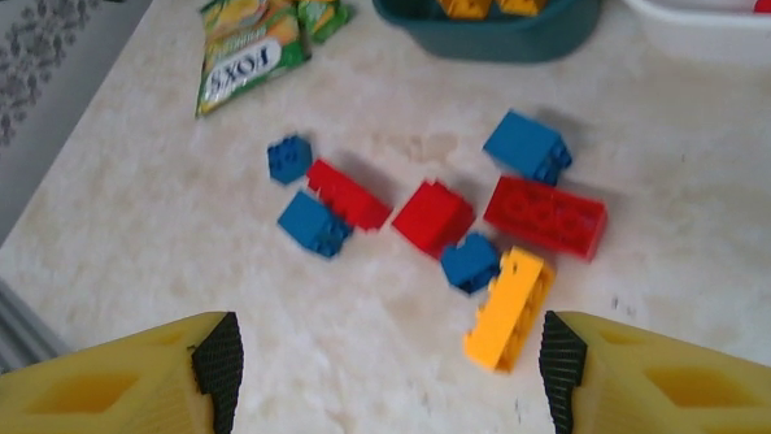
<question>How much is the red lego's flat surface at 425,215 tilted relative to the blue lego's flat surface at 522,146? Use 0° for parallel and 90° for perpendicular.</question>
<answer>2°</answer>
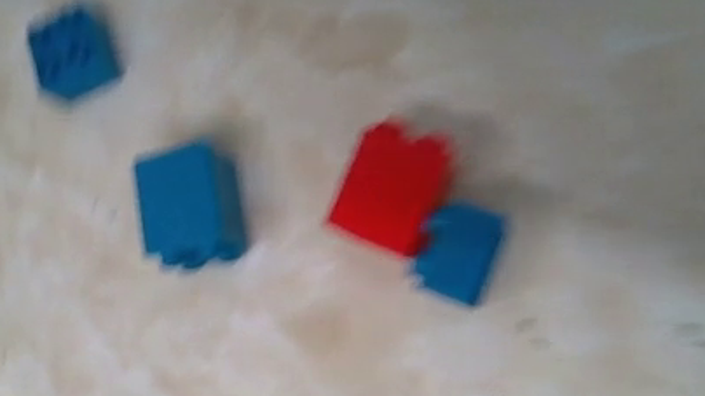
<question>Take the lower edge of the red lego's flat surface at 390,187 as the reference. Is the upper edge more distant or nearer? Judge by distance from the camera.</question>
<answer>more distant</answer>
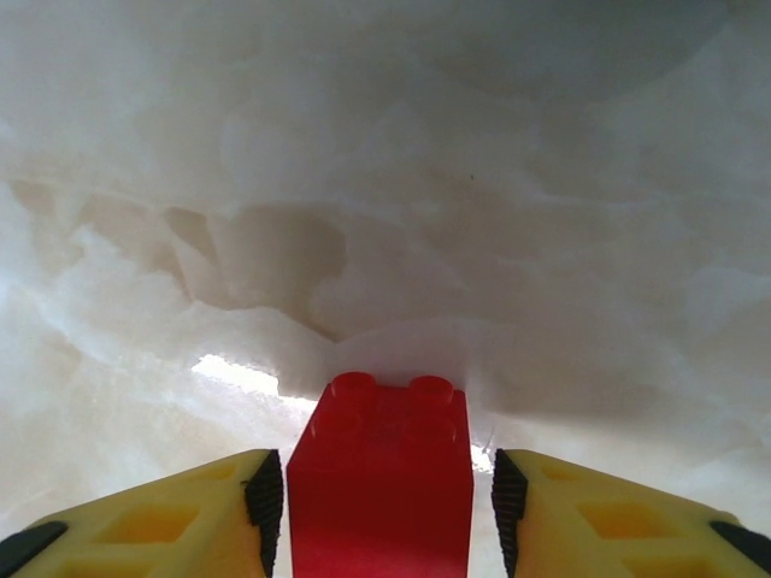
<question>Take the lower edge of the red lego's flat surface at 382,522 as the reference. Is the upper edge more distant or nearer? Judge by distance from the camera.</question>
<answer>nearer</answer>
